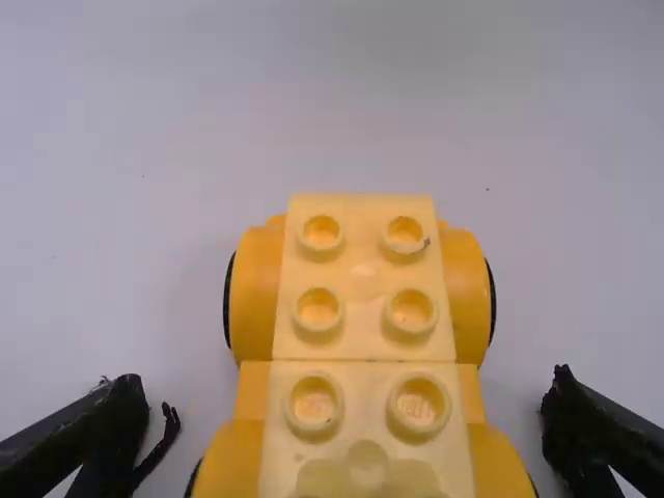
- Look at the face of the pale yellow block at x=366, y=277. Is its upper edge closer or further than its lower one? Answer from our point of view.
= Further.
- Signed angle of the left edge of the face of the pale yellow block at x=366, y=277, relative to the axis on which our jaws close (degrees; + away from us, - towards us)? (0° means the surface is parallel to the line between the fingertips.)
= -1
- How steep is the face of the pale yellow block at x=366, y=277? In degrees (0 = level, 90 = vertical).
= 2 deg.
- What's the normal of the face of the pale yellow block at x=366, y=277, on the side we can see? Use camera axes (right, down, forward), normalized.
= (-0.01, -0.53, -0.85)
